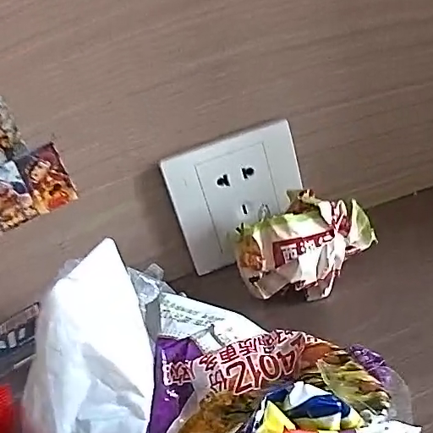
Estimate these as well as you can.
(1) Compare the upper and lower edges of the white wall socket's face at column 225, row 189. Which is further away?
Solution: the lower edge
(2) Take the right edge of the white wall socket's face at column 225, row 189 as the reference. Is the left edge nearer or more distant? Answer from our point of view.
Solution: nearer
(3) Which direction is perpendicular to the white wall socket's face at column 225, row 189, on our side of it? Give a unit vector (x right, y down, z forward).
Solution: [0.22, 0.34, -0.91]
